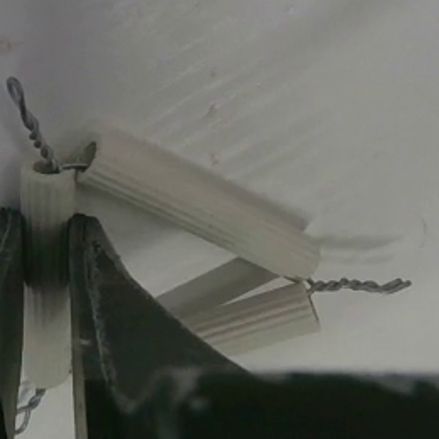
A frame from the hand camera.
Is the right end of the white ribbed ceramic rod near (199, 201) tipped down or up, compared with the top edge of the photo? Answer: down
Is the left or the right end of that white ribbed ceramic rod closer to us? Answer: left
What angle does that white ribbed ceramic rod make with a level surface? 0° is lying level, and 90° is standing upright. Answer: 1 deg
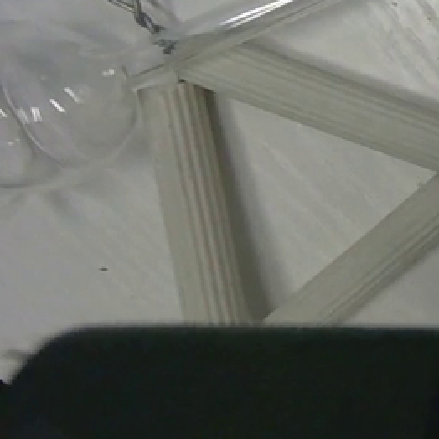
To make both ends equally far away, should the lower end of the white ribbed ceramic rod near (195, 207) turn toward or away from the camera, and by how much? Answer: turn it toward the camera by 9 deg
